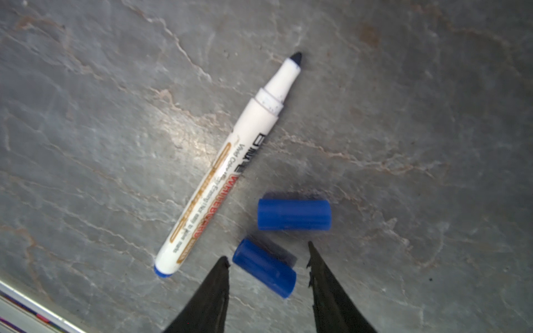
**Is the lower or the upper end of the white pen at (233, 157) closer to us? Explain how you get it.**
Ends: upper (299, 51); lower (159, 275)
Axis, lower to upper (right, down, forward): x=0.57, y=-0.77, z=-0.30
Result: The upper end

